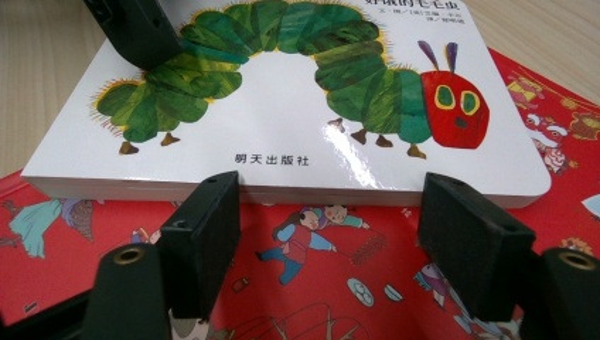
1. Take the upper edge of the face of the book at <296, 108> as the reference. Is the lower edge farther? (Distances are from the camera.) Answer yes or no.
no
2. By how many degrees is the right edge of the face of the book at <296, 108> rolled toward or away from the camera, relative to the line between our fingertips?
1° away
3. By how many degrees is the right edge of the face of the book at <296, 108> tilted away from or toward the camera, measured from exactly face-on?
2° away
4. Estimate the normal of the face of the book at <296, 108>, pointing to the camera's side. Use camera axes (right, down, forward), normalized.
x=0.03, y=-0.53, z=-0.85
